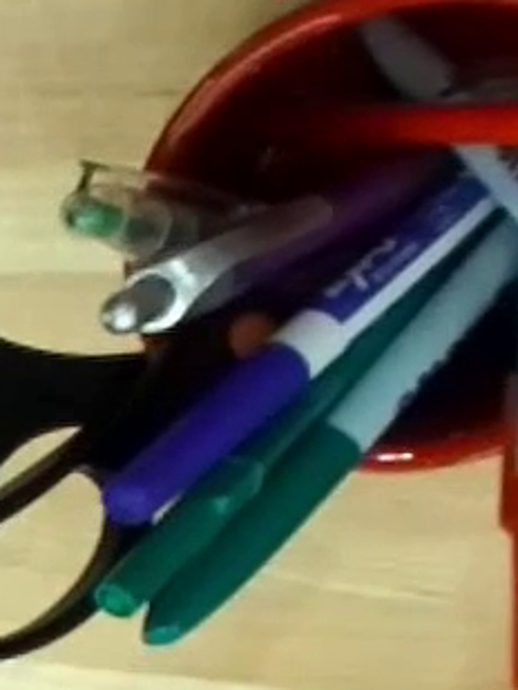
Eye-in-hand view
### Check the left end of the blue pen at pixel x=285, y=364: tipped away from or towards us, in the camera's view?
towards

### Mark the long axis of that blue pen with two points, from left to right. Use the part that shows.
x=112, y=520 and x=482, y=185

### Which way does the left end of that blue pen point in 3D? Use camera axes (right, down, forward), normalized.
[-0.53, 0.53, -0.66]

